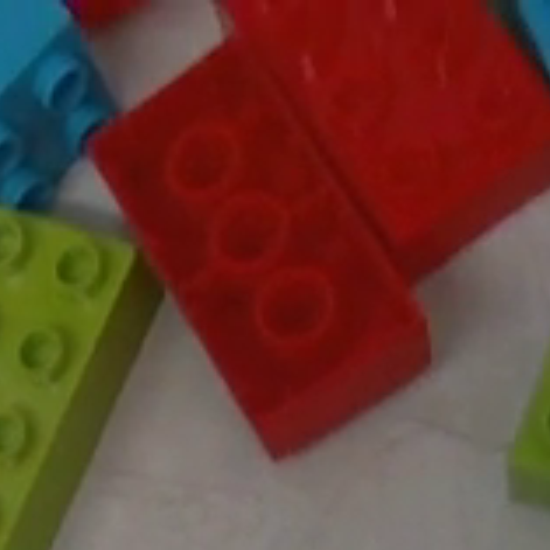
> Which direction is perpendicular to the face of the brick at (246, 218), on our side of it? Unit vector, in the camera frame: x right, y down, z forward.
(-0.19, -0.38, -0.90)
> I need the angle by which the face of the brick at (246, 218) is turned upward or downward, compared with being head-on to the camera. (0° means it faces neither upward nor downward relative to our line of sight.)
25° up
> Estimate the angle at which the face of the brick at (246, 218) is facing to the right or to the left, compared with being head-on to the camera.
14° left
